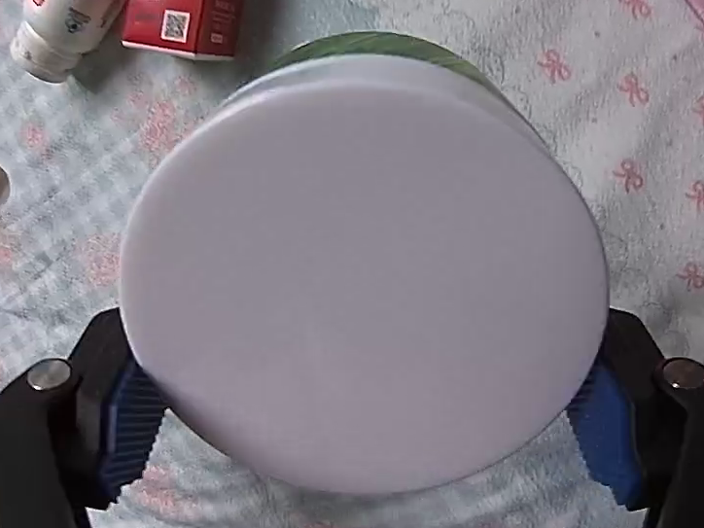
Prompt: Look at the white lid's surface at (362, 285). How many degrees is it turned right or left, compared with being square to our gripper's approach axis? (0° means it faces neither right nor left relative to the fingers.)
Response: Left by 3°.

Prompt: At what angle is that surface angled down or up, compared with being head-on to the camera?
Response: Down by 31°.

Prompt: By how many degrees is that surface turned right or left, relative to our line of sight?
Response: Left by 3°.

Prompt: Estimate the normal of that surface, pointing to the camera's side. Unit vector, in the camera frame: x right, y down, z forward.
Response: (-0.06, 0.48, -0.88)

